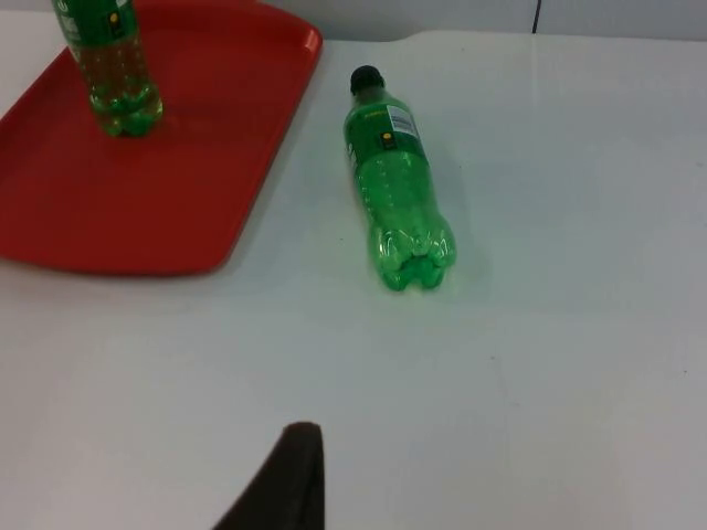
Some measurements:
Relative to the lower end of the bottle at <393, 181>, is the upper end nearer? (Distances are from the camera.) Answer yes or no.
no

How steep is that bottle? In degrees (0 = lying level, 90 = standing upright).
6°

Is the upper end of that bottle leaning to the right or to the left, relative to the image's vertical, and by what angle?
left by 14°

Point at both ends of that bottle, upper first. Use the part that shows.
<364, 66> and <421, 290>

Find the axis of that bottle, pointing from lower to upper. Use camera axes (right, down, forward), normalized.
[-0.16, -0.81, 0.56]

